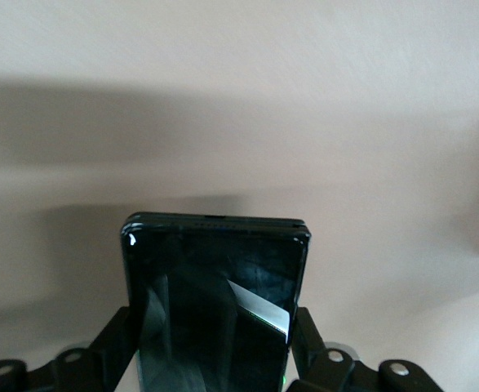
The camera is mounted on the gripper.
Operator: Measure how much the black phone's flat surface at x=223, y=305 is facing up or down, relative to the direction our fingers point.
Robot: Down by 15 degrees
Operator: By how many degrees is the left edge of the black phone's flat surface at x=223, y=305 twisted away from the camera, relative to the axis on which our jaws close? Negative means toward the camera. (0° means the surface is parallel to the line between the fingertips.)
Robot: 0
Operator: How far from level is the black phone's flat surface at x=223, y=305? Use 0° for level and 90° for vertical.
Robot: 28 degrees
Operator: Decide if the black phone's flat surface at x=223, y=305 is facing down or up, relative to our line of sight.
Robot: Down
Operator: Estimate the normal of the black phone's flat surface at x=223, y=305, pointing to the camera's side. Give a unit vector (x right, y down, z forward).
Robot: [0.02, 0.33, -0.94]
